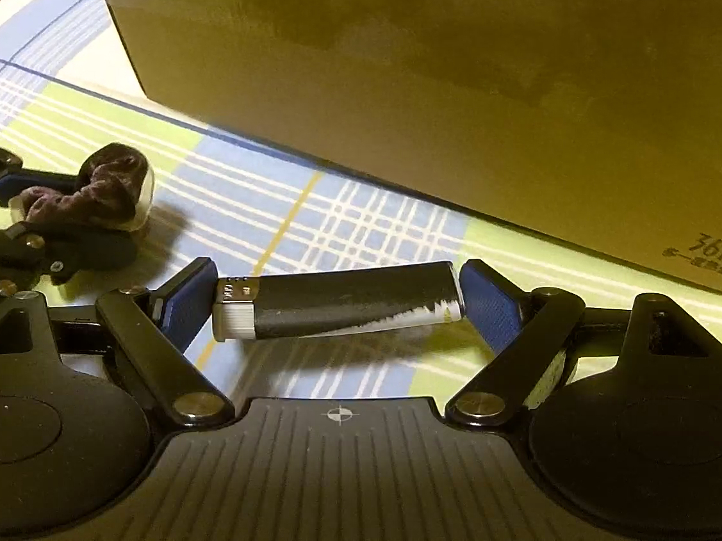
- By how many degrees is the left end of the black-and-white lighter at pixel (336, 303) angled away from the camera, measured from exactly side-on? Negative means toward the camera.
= -7
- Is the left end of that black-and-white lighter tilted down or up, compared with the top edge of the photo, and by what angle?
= 5 degrees down.
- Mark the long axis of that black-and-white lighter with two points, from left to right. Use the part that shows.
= (211, 311) and (461, 289)
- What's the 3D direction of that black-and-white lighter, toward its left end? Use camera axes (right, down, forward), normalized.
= (-0.98, 0.09, -0.17)
